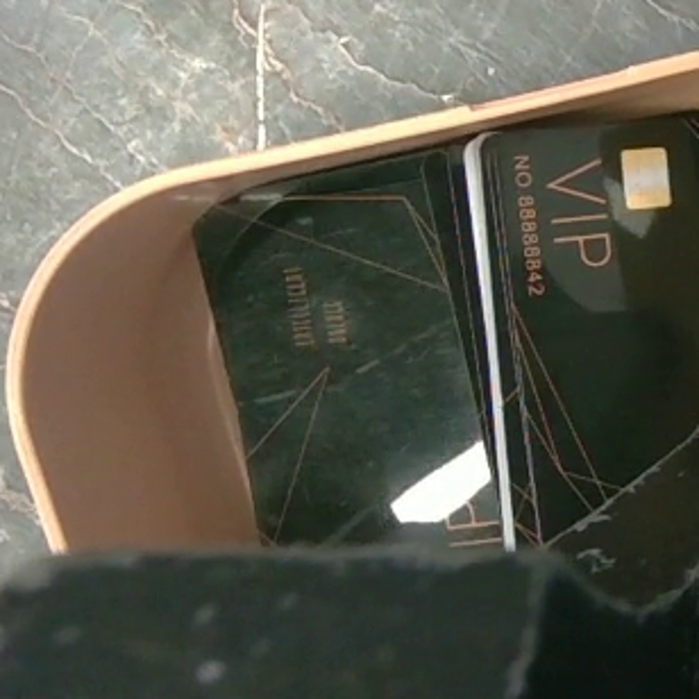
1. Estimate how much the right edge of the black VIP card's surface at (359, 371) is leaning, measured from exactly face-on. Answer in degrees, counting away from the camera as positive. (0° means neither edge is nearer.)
-20
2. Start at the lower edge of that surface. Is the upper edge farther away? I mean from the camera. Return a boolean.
False
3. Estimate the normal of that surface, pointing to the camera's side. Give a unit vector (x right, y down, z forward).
(-0.35, 0.20, -0.92)
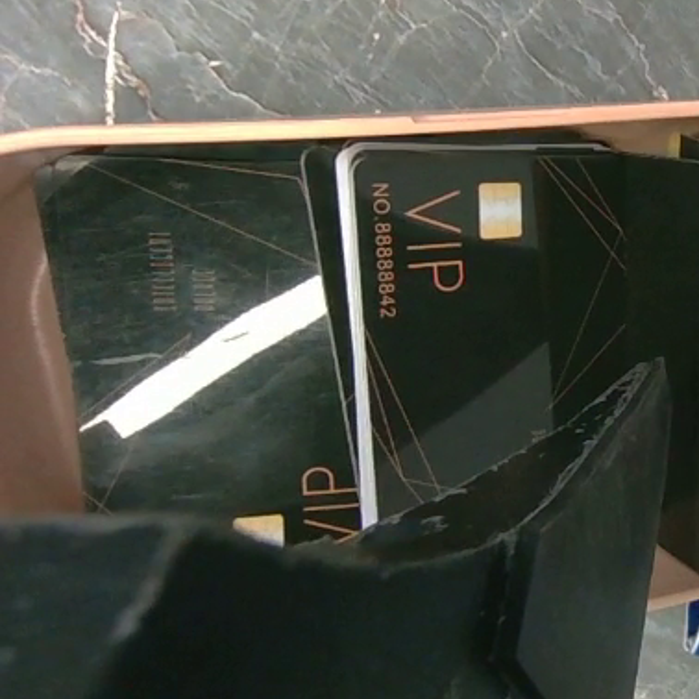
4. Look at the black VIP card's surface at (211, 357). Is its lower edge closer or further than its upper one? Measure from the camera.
Further
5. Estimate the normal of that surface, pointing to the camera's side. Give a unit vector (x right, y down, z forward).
(-0.16, 0.25, -0.95)
